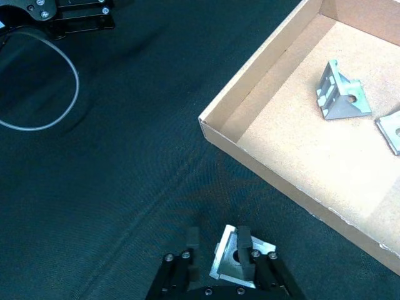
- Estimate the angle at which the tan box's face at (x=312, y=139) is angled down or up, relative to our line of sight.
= 25° up.
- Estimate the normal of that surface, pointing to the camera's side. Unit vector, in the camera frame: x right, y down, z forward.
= [-0.13, -0.37, -0.92]
